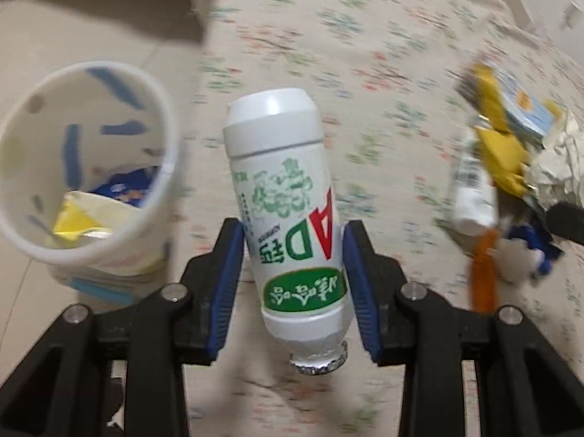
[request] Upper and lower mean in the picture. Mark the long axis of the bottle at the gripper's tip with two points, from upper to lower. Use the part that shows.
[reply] (263, 90) and (320, 375)
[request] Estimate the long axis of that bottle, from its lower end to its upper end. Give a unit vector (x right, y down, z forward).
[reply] x=-0.19, y=-0.96, z=-0.21
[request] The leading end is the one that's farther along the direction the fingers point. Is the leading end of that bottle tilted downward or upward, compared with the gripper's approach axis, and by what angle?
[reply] Up by 75 degrees
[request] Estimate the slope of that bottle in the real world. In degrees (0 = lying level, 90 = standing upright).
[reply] 26 degrees
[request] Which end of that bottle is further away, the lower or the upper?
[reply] Lower
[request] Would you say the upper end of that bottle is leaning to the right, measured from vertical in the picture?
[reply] No
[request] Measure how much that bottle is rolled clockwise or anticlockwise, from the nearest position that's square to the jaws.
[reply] Anticlockwise by 12 degrees
